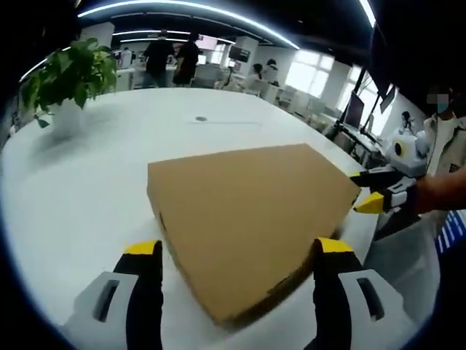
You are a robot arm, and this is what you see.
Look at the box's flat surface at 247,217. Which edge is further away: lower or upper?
the upper edge
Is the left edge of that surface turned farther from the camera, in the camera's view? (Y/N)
N
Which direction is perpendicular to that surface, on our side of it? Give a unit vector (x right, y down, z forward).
(0.20, -0.76, -0.62)
